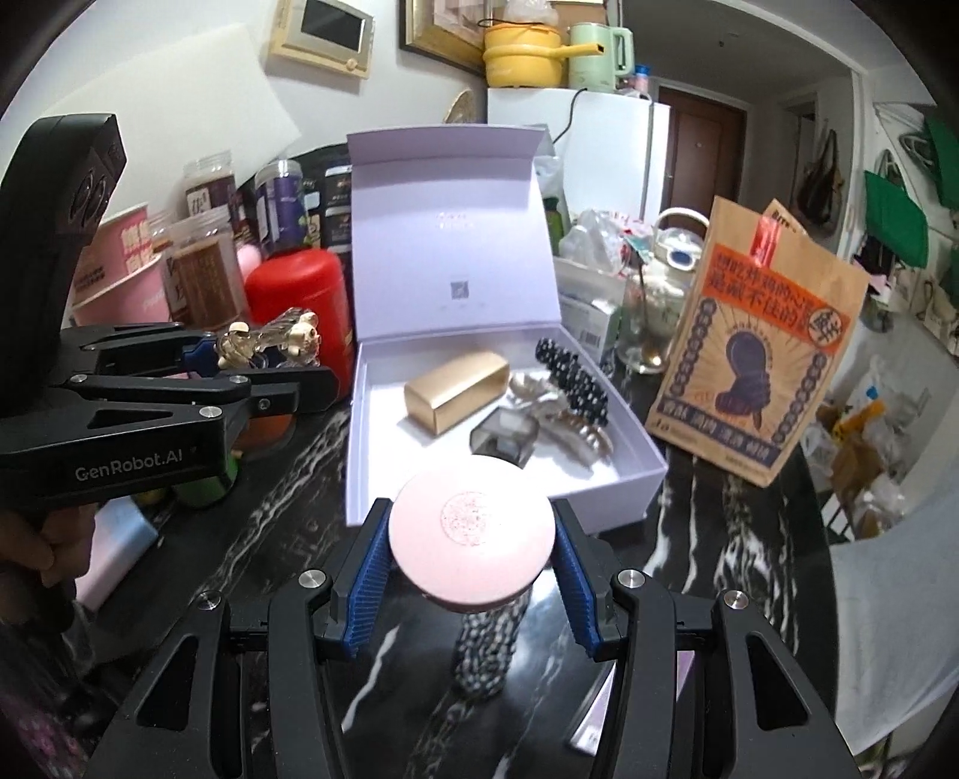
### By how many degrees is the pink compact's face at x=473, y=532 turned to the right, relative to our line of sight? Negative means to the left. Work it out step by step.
Normal (right, down, forward): (-0.01, -0.68, -0.73)
Result: -1

